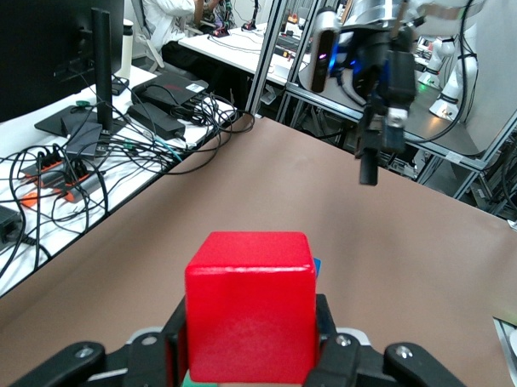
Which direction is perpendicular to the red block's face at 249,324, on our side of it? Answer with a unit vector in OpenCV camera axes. [-0.03, 0.12, -0.99]
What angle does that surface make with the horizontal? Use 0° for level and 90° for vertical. 62°
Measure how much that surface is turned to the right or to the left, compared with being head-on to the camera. 3° left
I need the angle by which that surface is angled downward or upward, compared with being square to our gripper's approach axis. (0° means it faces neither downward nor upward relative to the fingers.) 1° down
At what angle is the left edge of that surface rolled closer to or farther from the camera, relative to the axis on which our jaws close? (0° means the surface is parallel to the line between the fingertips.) 1° closer
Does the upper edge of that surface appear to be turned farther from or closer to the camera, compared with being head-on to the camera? closer
